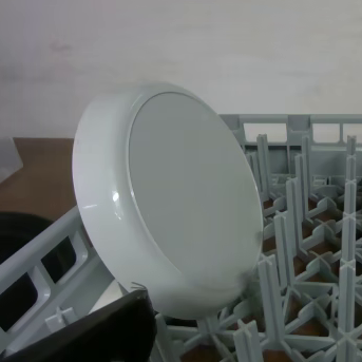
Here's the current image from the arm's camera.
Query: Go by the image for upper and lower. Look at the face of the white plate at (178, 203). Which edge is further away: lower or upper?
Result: The upper edge
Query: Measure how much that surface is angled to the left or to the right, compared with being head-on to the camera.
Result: To the right by 51°
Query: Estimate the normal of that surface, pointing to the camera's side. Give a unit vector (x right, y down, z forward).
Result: x=0.75, y=-0.30, z=-0.59
